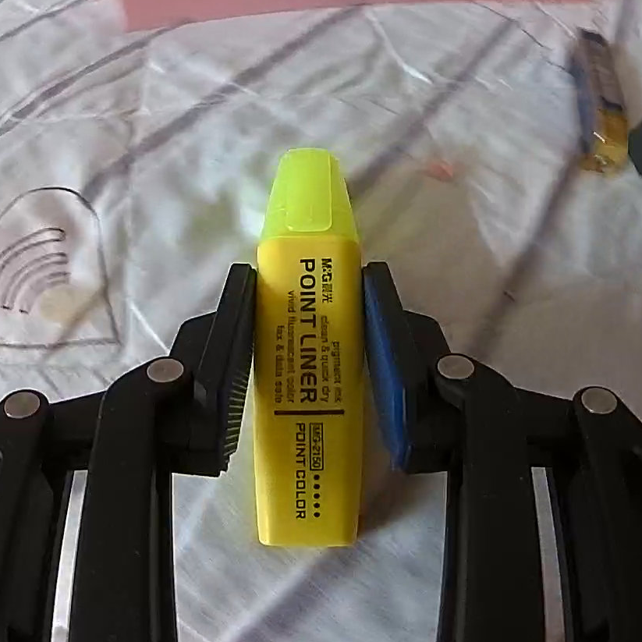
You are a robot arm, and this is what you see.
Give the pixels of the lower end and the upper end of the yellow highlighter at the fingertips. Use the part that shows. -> <306, 548> and <308, 147>
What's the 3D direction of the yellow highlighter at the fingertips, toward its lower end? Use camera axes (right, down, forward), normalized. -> [0.01, 0.97, -0.23]
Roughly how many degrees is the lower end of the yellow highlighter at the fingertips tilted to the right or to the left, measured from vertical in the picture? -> 0 deg
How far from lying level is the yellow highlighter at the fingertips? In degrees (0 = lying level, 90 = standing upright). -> 10 deg
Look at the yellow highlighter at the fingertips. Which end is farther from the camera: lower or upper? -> upper
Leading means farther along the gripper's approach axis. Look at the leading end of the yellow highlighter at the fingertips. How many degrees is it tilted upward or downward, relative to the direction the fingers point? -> up by 42 deg
